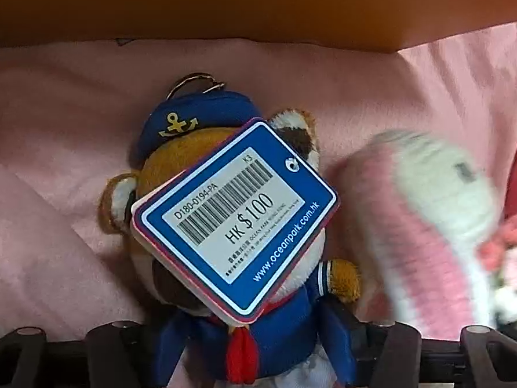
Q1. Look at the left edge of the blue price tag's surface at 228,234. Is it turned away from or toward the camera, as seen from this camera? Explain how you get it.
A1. Normal (right, down, forward): x=0.43, y=-0.40, z=-0.81
Result: Toward

